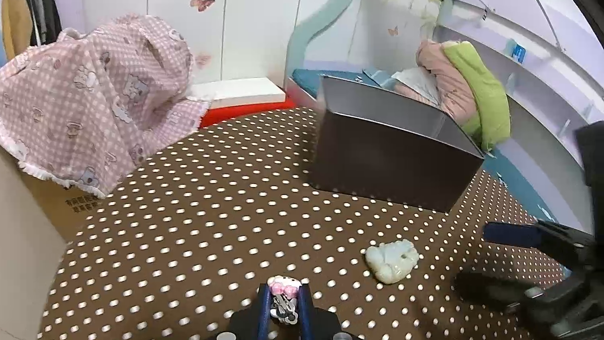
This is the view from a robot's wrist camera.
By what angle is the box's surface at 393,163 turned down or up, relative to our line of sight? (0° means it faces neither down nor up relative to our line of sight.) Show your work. Normal (right, down, forward): x=-0.04, y=0.62, z=-0.78
Result: 38 degrees down
